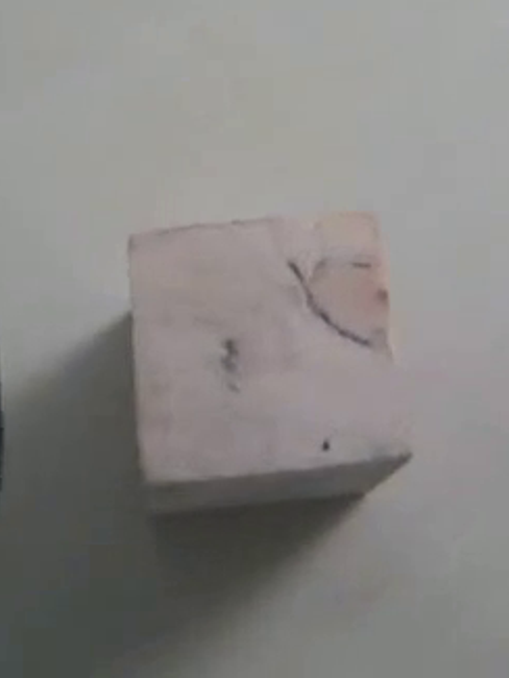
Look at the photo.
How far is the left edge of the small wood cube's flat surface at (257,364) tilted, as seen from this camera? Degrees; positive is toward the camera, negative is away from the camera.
5
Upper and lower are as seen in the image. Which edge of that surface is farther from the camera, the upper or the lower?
the upper edge
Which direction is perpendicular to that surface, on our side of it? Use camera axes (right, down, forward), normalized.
[0.09, -0.25, -0.96]
